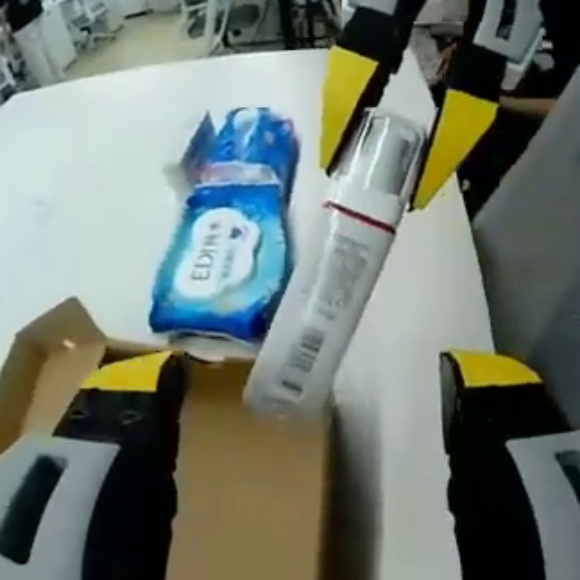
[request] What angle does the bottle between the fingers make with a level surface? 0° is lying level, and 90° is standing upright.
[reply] 32°
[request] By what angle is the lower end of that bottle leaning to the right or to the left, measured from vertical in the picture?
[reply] 23° left
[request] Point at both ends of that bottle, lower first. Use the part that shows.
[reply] (272, 418) and (401, 117)
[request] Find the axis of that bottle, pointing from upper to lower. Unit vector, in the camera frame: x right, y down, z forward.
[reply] [-0.40, 0.91, 0.10]
